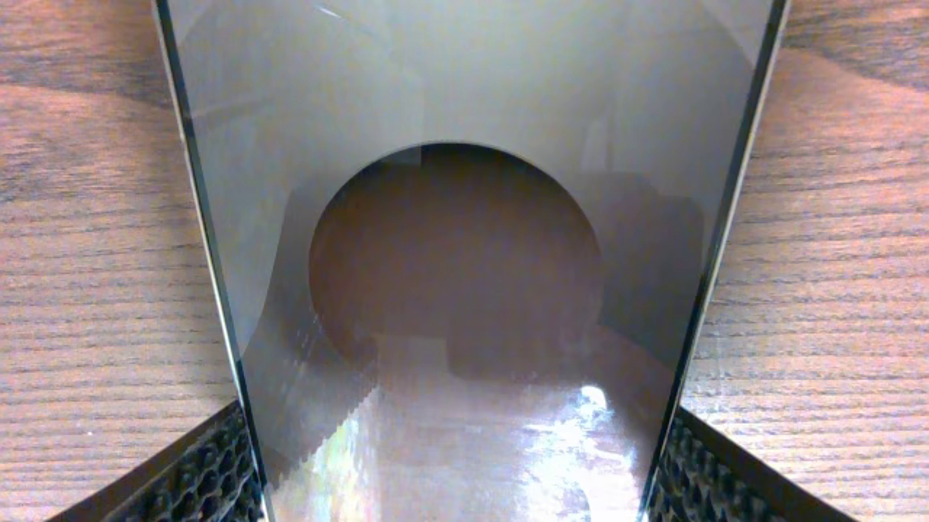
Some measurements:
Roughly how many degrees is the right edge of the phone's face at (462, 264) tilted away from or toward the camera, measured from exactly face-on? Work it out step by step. Normal (right, down, forward): x=0.00, y=0.38, z=-0.93
Result: 0 deg
